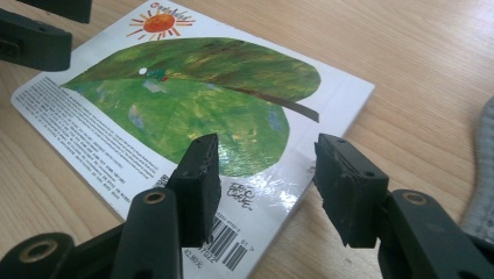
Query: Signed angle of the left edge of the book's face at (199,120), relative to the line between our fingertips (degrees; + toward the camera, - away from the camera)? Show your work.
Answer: Normal (right, down, forward): [-0.09, -0.52, -0.85]
Line between the fingertips: [1.00, 0.01, 0.01]
Result: -6
